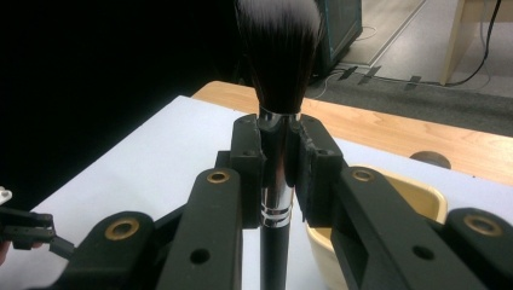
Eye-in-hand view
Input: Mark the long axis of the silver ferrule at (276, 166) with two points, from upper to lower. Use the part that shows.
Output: (275, 108) and (277, 226)
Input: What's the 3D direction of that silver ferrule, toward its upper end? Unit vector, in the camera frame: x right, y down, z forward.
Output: (-0.04, -0.95, -0.31)
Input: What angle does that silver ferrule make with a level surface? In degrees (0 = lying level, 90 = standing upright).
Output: 61 deg
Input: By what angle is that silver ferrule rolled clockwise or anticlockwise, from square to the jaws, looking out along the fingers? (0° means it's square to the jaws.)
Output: anticlockwise by 3 deg
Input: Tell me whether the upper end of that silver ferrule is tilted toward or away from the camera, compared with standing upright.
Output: away
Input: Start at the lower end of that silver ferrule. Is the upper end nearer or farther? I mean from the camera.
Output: nearer
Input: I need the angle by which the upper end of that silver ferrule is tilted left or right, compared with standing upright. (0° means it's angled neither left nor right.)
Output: right by 19 deg
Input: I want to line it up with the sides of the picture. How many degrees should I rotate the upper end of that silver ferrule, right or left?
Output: turn it right by 1 deg
